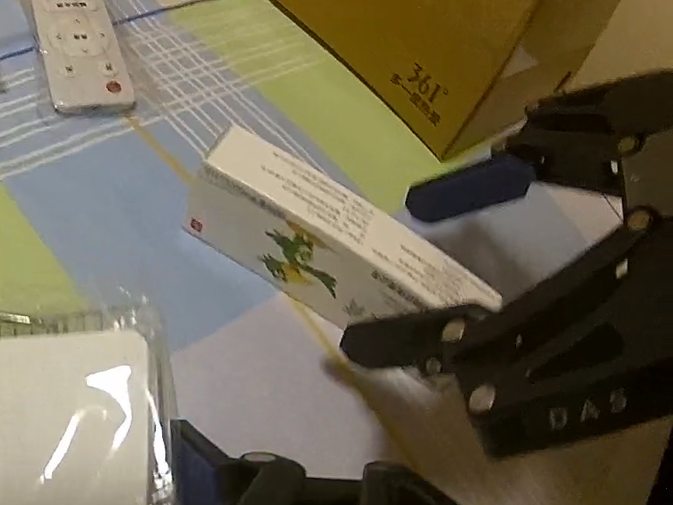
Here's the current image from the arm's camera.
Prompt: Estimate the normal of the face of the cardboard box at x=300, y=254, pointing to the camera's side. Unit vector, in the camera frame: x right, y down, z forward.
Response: [-0.30, 0.64, -0.71]

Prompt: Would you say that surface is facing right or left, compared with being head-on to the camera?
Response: left

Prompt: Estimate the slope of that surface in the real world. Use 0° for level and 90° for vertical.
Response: 89°

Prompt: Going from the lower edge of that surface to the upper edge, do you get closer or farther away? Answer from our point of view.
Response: closer

